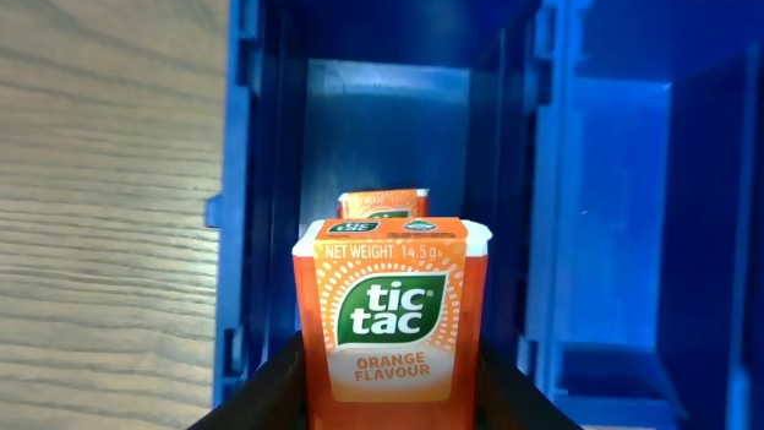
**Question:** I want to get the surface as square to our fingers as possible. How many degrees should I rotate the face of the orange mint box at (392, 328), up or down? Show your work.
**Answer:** Normal (right, down, forward): x=0.01, y=0.23, z=-0.97
Fingers: x=0.07, y=-0.46, z=0.89
Result: turn it down by 14°

